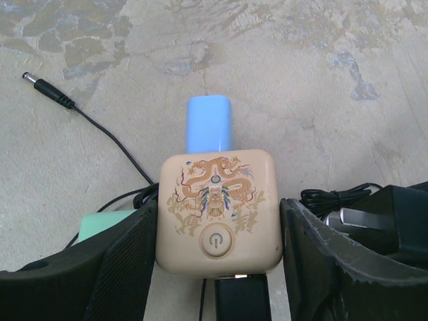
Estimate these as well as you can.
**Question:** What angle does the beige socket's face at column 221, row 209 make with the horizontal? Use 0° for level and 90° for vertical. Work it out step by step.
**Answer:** Normal (right, down, forward): [-0.13, -0.38, -0.91]
Up: [0.21, -0.28, -0.94]
Result: 20°.

